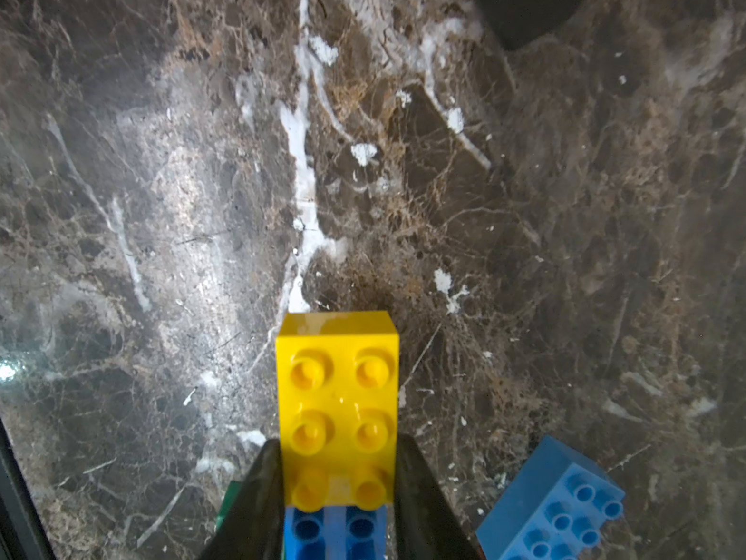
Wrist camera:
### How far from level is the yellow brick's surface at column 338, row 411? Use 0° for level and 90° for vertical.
3°

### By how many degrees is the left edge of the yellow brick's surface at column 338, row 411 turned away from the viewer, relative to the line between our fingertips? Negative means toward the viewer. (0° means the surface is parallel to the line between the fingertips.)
-3

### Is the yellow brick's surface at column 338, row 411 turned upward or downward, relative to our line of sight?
downward

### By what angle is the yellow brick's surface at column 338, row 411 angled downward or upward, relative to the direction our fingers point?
18° upward

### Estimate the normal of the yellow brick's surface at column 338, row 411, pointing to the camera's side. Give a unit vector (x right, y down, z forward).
(0.15, 0.17, -0.98)

